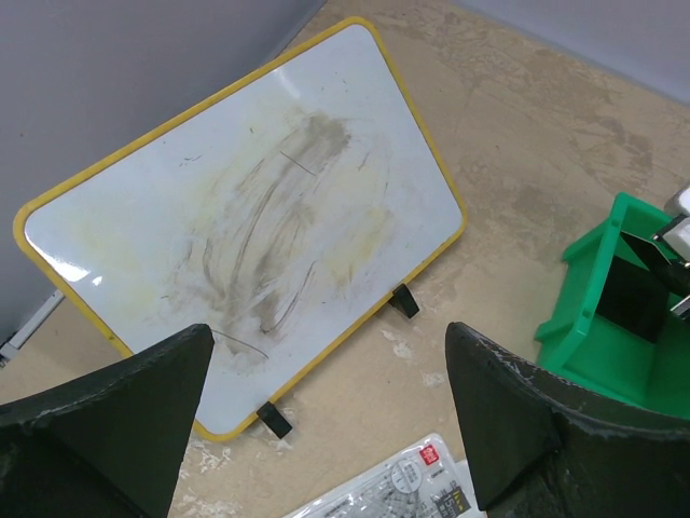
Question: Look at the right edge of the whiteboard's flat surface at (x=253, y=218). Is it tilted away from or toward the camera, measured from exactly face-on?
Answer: away from the camera

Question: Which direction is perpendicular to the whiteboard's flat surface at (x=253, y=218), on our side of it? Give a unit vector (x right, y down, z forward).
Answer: [0.44, 0.09, -0.89]

